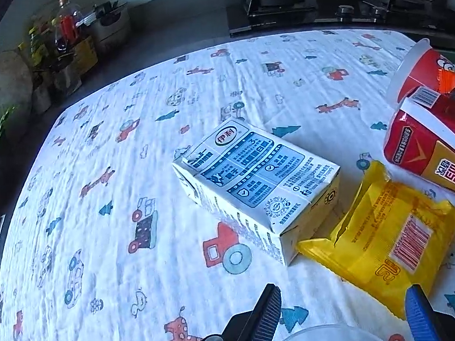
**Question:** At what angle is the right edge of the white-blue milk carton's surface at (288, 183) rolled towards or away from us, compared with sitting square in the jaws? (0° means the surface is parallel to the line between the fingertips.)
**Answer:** 5° away

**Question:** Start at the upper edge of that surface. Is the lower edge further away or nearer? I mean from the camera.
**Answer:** Nearer

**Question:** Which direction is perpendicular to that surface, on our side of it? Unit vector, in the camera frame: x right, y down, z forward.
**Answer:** (-0.23, -0.71, -0.66)

